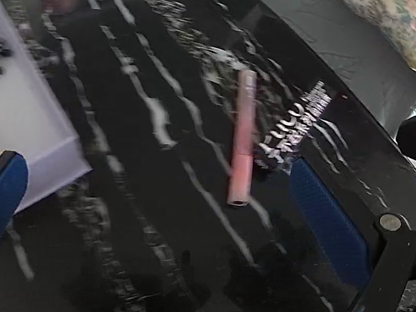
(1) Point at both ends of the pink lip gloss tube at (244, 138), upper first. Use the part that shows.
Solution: (247, 70) and (237, 206)
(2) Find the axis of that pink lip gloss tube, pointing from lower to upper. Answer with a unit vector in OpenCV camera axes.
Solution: (0.13, -0.90, 0.42)
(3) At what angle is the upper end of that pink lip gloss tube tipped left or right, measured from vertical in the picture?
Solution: right by 4°
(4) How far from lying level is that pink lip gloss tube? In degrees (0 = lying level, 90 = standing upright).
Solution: 1°
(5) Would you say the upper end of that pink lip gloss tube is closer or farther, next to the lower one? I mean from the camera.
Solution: farther
